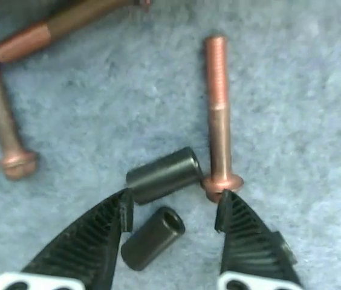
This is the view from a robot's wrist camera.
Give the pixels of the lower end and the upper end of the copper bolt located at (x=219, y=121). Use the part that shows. (x=223, y=202) and (x=215, y=36)
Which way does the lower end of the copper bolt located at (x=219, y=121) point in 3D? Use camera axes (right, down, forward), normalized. x=0.10, y=0.95, z=0.30
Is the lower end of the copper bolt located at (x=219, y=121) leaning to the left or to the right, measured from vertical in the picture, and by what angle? 3° right
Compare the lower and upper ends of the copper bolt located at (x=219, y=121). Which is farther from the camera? Lower
